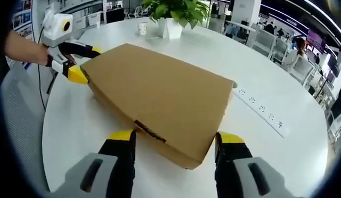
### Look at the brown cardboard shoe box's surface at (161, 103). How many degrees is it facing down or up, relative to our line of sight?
39° up

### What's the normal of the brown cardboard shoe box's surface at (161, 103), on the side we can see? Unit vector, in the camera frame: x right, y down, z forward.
[0.02, -0.65, -0.76]

